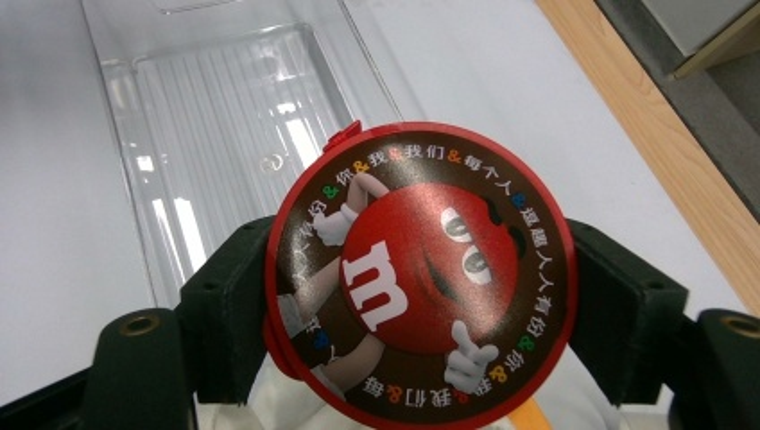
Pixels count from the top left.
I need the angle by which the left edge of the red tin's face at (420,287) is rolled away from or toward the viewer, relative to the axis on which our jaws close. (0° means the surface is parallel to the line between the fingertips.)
0 degrees
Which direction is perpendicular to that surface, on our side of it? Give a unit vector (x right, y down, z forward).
(0.00, -0.11, -0.99)
